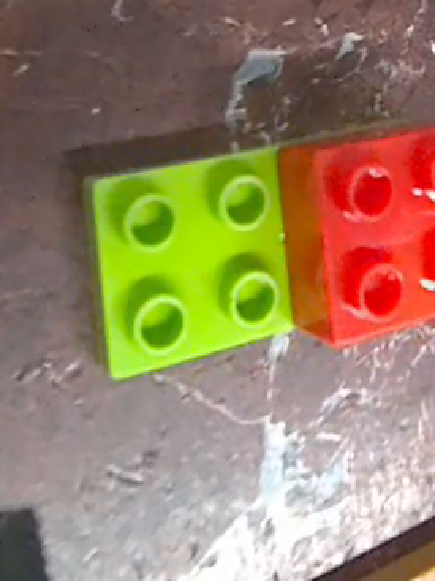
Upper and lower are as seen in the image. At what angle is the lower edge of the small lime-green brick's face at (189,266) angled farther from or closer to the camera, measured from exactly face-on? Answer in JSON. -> {"direction": "farther", "degrees": 7}
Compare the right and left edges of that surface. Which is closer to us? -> left
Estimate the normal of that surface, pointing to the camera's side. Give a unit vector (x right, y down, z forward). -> (0.29, 0.14, -0.95)
